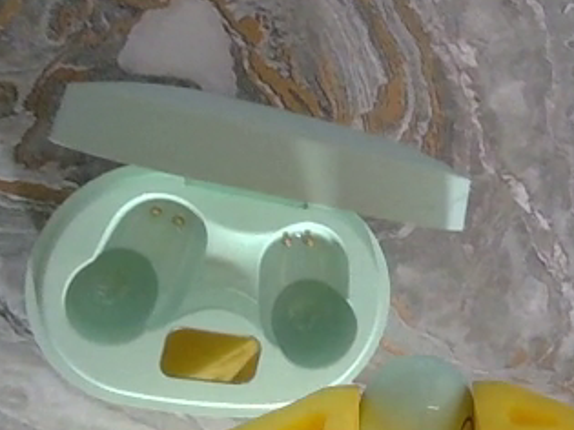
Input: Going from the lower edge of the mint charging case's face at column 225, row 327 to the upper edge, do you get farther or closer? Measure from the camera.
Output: Closer.
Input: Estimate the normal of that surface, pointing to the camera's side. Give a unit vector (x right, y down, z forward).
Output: [0.18, 0.09, -0.98]
